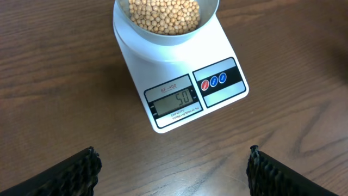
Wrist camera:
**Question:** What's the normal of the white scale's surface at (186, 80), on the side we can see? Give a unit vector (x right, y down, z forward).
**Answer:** [0.15, -0.10, -0.98]

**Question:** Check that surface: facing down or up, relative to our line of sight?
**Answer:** up

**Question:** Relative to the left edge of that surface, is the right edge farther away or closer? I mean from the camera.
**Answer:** farther away

